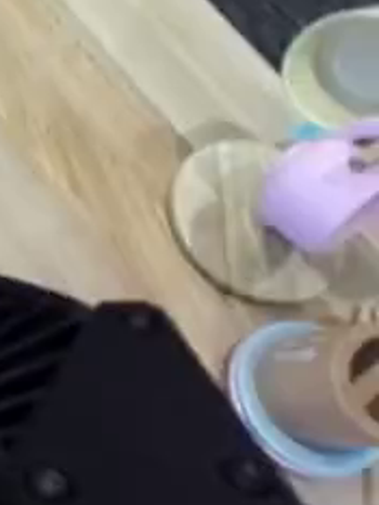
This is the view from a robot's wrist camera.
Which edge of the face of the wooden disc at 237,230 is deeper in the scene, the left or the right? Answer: Right.
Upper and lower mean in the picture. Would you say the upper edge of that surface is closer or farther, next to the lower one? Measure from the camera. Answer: Farther.
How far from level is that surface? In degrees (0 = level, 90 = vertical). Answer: 3 deg.
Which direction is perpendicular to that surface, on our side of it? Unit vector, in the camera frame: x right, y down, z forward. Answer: x=0.50, y=-0.30, z=-0.81
